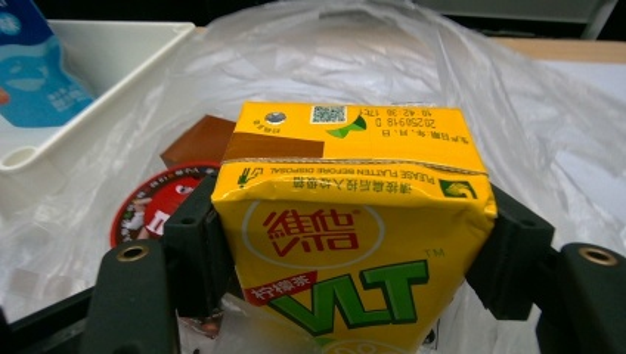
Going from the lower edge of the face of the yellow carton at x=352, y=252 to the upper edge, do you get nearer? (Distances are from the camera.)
Yes
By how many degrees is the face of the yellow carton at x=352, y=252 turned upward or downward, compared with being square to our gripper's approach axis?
16° down
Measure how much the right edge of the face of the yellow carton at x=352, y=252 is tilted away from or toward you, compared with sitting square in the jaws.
4° toward
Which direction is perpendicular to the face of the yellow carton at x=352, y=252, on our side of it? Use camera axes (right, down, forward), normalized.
(-0.07, 0.55, -0.83)
